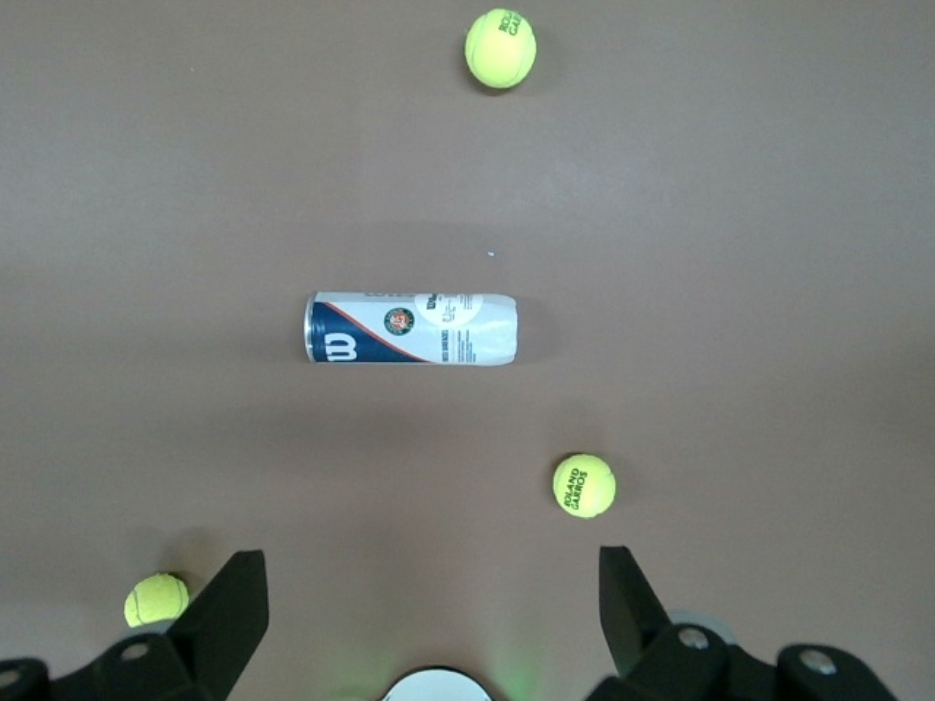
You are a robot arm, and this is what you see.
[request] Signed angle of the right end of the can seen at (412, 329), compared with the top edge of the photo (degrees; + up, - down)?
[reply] -2
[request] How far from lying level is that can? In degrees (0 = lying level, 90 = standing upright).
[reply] 2 deg
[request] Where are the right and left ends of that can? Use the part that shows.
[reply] (516, 332) and (304, 325)
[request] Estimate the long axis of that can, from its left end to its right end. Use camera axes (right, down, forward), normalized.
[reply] x=1.00, y=0.04, z=0.01
